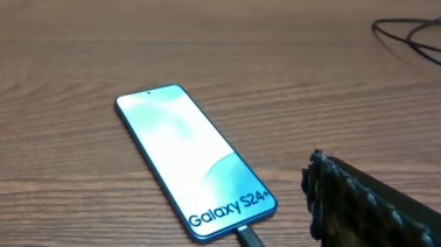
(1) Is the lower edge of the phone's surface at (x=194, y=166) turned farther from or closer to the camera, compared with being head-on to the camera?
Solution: Closer.
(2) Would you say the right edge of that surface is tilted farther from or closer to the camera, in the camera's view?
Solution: Farther.
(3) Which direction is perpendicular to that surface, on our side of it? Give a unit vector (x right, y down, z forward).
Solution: (0.19, -0.72, -0.67)
